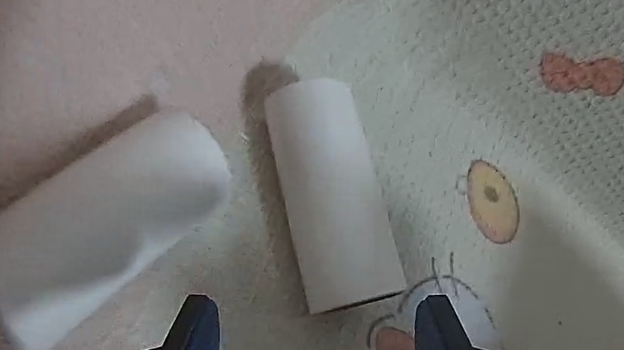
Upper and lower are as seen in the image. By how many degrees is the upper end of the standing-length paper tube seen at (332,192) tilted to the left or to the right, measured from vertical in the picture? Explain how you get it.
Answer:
Ends: upper (305,78); lower (360,306)
Result: 14 deg left.
